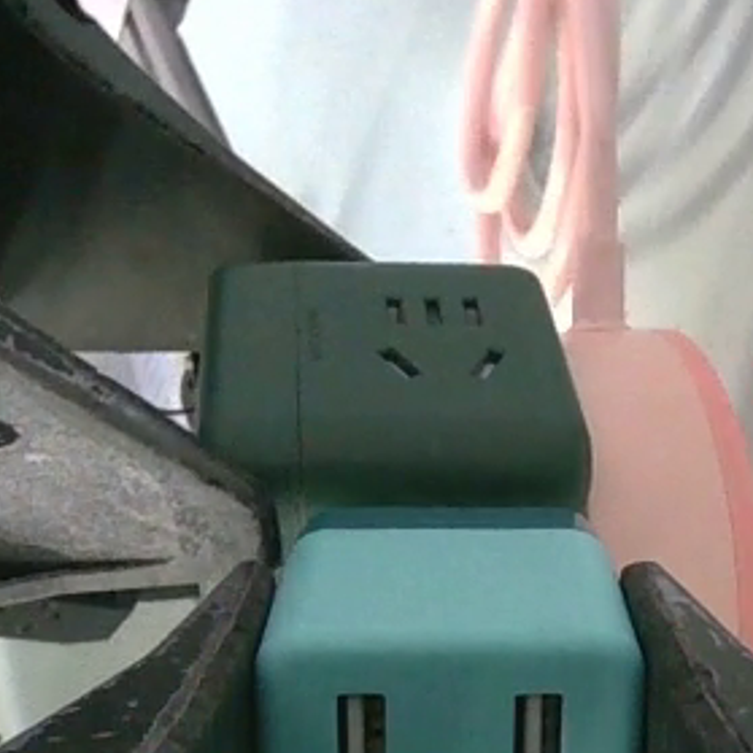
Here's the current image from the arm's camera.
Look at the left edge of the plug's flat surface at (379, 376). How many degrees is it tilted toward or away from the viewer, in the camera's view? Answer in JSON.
{"direction": "toward", "degrees": 1}
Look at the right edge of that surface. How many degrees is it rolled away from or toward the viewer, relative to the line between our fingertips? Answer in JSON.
{"direction": "away", "degrees": 4}
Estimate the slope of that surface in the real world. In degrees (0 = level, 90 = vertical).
71°
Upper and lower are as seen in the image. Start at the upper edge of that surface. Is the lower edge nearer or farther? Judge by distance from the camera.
nearer
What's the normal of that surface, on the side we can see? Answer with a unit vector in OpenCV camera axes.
[0.01, -0.80, -0.60]
